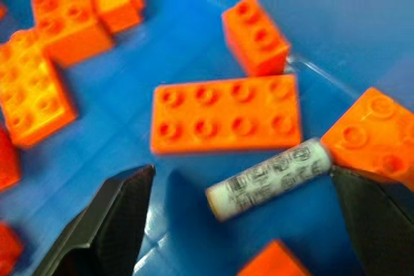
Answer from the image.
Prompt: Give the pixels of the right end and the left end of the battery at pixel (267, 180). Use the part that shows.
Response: (327, 150) and (210, 208)

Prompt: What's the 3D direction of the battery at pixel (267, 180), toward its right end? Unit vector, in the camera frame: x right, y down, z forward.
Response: [0.90, -0.44, 0.01]

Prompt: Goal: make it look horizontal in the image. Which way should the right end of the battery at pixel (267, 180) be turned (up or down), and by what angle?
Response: turn it down by 26 degrees

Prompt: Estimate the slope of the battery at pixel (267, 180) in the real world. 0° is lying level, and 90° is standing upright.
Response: 1 degree

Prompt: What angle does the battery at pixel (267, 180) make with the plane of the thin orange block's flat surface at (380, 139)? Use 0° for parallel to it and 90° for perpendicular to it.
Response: 2 degrees

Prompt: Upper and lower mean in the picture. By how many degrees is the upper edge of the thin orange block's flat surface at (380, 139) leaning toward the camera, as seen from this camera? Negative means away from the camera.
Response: -17

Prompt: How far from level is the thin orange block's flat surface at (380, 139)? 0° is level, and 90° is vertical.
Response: 4 degrees

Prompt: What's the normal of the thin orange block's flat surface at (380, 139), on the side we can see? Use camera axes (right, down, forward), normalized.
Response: [-0.18, -0.28, -0.94]

